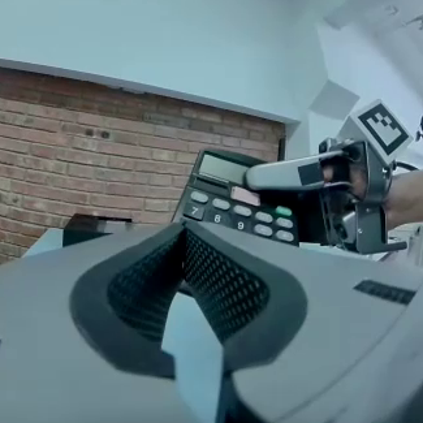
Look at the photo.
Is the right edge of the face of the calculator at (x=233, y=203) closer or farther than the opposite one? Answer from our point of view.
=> Farther
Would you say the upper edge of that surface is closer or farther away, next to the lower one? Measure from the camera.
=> Farther away
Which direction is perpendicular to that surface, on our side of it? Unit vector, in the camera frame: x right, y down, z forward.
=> [0.25, -0.38, -0.89]
